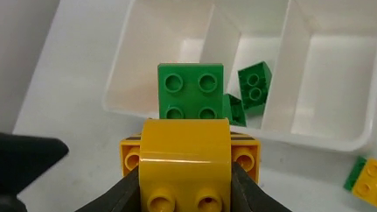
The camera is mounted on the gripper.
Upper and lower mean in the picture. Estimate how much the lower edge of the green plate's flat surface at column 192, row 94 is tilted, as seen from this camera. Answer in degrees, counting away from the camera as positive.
-2
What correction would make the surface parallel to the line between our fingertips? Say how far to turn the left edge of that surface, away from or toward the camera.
Turn it toward the camera by 2 degrees.
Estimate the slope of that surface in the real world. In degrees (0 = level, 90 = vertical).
37 degrees.
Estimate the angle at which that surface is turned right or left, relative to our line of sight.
Left by 4 degrees.
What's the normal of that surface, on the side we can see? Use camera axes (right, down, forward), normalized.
(-0.08, -0.01, -1.00)
